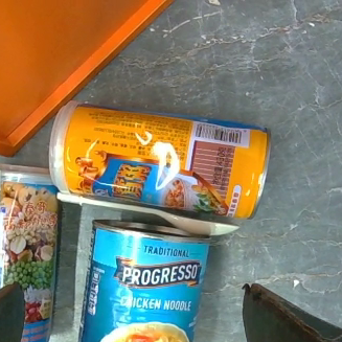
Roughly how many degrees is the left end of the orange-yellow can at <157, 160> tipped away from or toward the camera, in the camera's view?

7° away from the camera

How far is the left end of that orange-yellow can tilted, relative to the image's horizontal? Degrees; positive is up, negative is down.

8

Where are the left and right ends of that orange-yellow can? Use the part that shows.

<50, 145> and <265, 175>

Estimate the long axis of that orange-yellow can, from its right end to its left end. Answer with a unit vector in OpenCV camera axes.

[-0.99, -0.14, 0.08]

